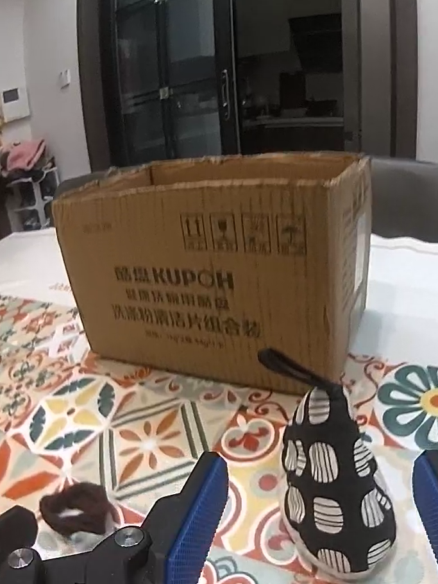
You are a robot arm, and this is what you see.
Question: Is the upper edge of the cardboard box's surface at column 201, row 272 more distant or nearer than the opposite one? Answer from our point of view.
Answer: nearer

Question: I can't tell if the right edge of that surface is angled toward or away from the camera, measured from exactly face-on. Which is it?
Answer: toward the camera

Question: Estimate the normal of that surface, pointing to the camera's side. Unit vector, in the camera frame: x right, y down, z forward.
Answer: x=-0.46, y=0.45, z=-0.76

